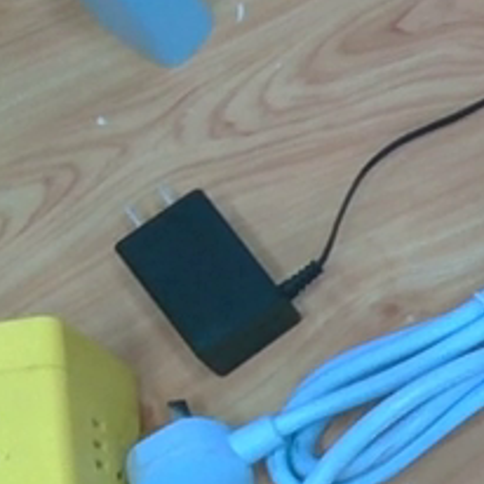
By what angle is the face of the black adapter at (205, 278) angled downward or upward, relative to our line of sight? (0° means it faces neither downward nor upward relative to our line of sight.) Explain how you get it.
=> Normal (right, down, forward): x=-0.28, y=-0.39, z=-0.87
Result: Upward by 22°.
